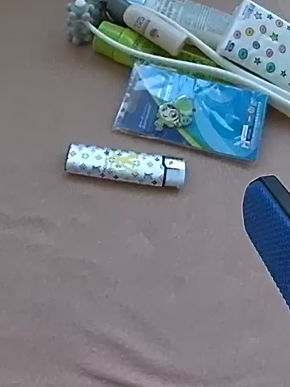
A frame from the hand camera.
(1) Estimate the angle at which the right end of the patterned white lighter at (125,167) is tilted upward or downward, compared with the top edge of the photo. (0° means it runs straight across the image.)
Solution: Down by 9 degrees.
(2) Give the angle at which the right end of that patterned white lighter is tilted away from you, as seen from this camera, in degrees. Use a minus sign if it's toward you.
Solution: 0
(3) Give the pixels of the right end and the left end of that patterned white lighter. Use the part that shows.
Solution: (186,175) and (65,156)
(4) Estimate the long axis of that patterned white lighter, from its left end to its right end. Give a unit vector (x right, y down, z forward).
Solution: [0.99, 0.16, 0.05]
